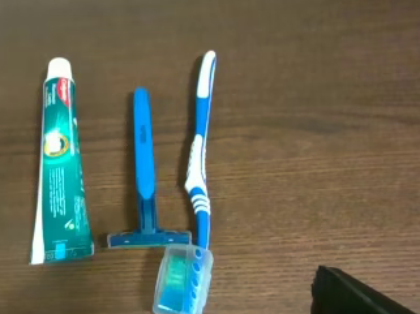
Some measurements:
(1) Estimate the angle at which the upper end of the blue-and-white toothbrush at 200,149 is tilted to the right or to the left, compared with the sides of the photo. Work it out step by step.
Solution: Ends: upper 205,51; lower 195,247
Result: 3° to the right
